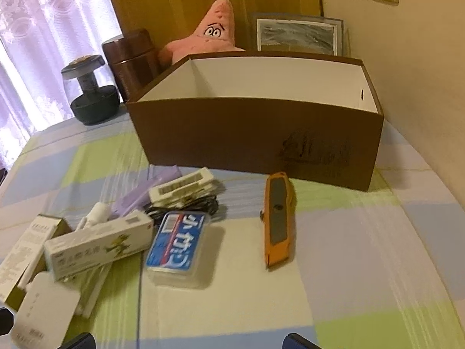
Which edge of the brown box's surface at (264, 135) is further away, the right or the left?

Left

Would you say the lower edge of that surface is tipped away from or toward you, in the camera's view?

Away

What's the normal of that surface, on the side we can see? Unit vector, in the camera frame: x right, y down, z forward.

(-0.28, 0.63, -0.72)

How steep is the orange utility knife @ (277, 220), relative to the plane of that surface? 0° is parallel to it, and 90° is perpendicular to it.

79°

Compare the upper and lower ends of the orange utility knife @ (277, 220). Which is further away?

Upper

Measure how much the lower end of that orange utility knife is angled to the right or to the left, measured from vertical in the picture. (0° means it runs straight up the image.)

1° left

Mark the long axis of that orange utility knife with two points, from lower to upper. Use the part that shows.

(276, 268) and (277, 172)

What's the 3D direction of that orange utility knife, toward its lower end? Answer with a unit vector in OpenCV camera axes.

(-0.10, 0.65, -0.75)

